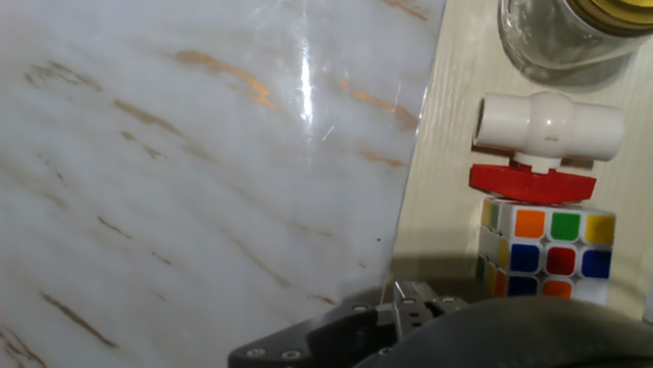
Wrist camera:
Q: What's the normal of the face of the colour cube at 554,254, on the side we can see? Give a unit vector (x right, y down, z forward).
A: [-0.02, 0.06, -1.00]
